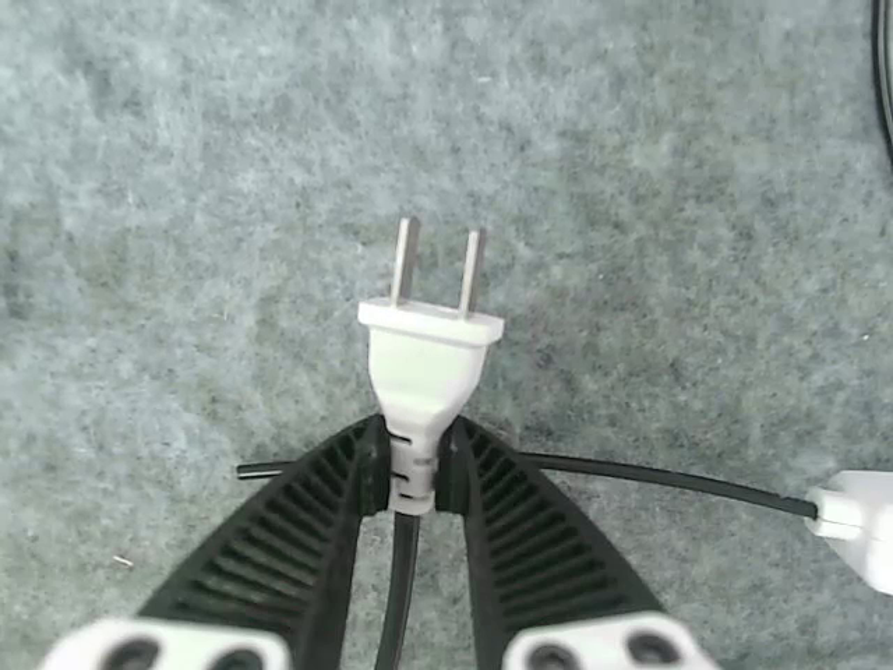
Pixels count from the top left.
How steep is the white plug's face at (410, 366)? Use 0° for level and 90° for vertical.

22°

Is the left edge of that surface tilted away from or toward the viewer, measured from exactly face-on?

away

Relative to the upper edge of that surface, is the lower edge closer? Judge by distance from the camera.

no

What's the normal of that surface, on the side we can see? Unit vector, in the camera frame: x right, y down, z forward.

(-0.21, 0.38, -0.90)

